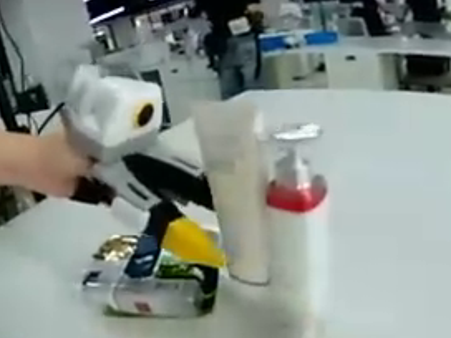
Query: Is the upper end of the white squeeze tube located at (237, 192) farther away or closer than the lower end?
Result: closer
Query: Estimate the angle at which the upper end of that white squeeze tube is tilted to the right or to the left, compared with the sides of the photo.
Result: left by 9°
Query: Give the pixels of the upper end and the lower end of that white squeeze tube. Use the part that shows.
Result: (222, 99) and (250, 286)
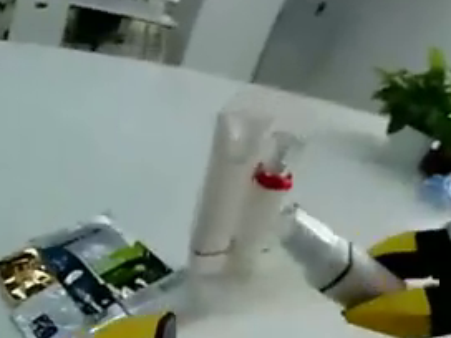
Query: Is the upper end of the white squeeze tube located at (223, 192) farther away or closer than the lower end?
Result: closer
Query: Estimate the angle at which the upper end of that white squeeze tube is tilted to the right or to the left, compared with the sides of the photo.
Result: right by 15°
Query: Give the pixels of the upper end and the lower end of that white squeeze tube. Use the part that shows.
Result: (248, 110) and (203, 275)
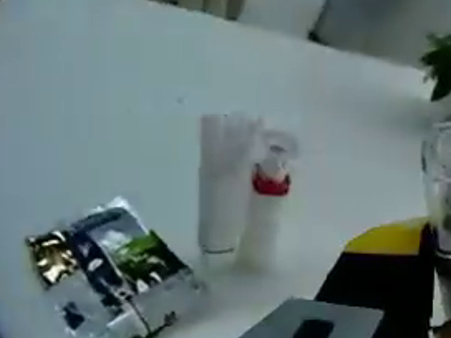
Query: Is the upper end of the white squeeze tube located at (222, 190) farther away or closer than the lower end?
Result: closer
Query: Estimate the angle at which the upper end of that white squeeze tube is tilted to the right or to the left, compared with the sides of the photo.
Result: right by 6°
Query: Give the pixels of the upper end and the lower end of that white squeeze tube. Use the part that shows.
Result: (235, 112) and (218, 269)
